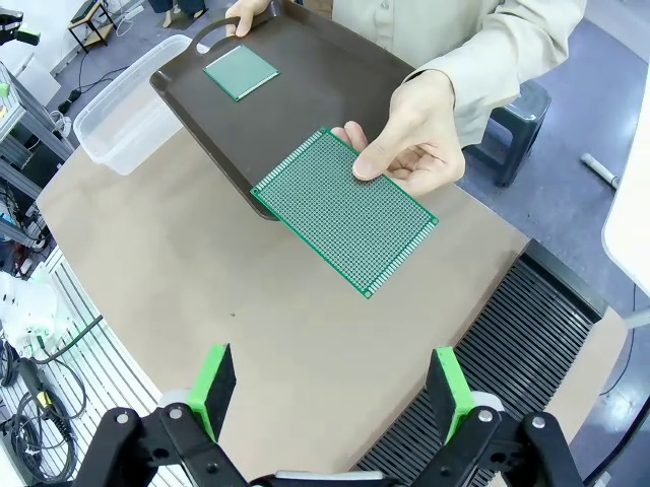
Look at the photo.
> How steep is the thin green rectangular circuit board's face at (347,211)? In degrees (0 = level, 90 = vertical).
5 degrees.
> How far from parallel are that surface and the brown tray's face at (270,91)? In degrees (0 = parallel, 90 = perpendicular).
4 degrees.
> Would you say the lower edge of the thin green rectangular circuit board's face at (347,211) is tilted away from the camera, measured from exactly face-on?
No.
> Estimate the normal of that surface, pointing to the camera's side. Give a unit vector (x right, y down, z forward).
(-0.03, -0.30, -0.95)
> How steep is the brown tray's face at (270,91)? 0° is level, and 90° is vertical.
1 degree.
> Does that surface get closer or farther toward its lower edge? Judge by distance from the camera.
Closer.
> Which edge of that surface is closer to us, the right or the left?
Right.
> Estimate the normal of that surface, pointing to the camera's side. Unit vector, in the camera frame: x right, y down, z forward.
(-0.08, -0.35, -0.93)
